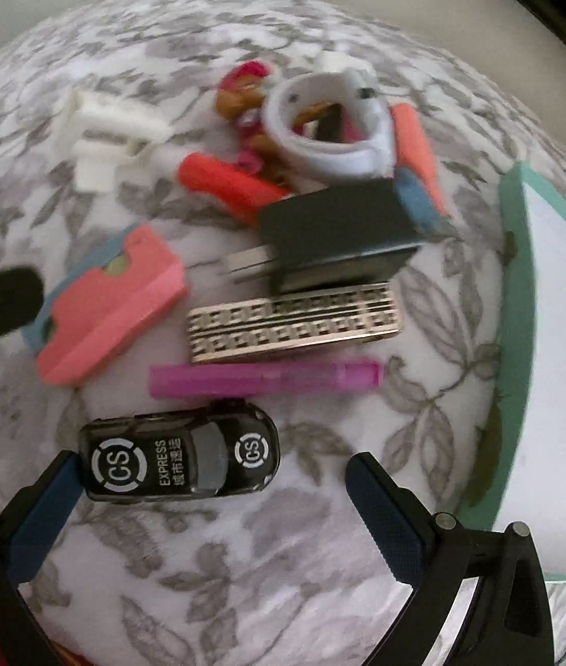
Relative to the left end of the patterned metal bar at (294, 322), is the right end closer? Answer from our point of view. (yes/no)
No.
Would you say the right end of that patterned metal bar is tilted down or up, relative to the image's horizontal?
Up.
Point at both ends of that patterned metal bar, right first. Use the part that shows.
(399, 307) and (187, 340)
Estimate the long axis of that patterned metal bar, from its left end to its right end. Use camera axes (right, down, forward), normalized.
(0.97, -0.16, 0.16)
